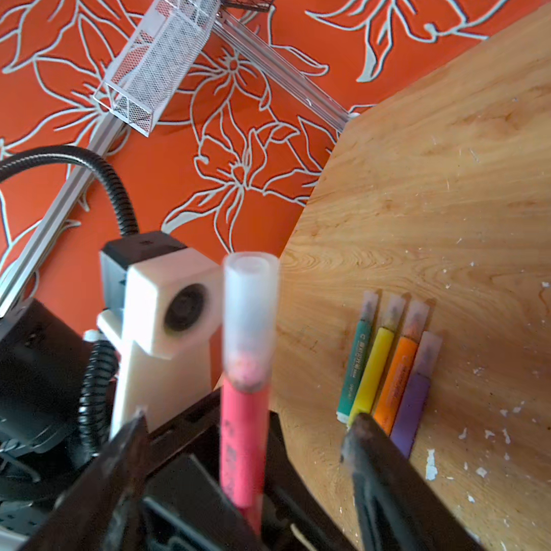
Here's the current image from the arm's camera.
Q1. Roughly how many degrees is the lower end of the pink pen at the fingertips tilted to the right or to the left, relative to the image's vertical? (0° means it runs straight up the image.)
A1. Left by 3°

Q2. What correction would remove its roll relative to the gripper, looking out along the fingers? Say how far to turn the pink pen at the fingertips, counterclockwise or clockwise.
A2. Turn it CCW by 3°

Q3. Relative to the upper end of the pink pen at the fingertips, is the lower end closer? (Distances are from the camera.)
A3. No

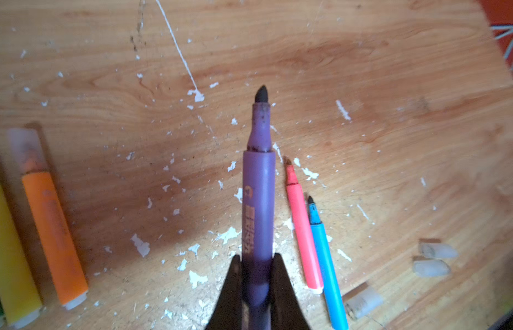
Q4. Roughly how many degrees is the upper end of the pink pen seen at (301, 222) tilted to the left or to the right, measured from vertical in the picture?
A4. Left by 13°

